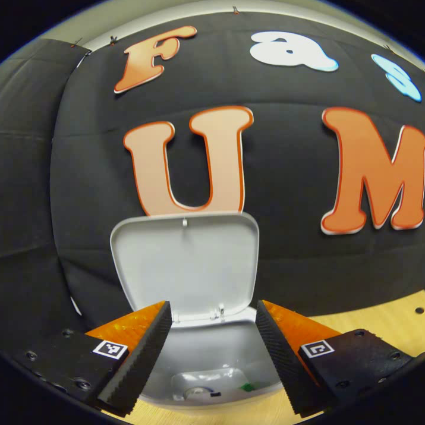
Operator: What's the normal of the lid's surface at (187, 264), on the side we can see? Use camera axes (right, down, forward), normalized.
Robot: (0.23, 0.24, -0.94)
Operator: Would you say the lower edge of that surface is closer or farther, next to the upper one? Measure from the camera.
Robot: farther
